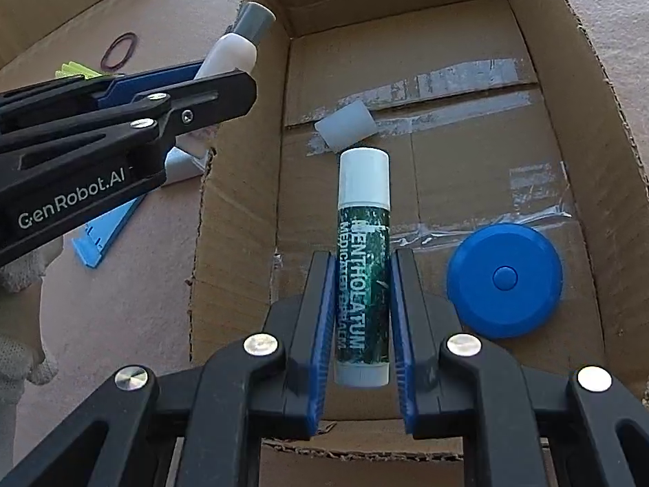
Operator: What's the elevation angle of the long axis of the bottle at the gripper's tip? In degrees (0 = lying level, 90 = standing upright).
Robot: 8 degrees
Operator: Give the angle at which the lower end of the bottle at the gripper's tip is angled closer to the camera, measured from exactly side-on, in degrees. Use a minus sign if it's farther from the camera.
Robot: 6
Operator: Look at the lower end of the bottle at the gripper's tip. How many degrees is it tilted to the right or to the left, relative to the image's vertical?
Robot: 1 degree left
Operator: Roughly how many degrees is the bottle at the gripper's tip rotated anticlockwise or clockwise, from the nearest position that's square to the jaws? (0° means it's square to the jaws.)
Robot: 1 degree clockwise
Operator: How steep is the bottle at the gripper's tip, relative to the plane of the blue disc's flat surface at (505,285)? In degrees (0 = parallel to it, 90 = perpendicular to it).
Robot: 7 degrees
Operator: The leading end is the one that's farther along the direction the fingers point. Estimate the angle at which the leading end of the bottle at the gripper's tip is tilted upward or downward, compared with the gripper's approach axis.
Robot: 54 degrees up
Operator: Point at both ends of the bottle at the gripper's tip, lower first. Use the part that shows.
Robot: (362,387) and (365,147)
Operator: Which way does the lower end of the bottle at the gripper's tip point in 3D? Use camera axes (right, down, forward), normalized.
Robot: [-0.03, 0.99, -0.16]
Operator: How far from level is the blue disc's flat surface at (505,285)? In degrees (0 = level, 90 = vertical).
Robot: 2 degrees
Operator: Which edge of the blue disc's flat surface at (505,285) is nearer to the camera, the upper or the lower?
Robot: Lower
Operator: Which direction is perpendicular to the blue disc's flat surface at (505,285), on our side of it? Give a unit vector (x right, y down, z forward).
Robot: [-0.37, -0.27, -0.89]
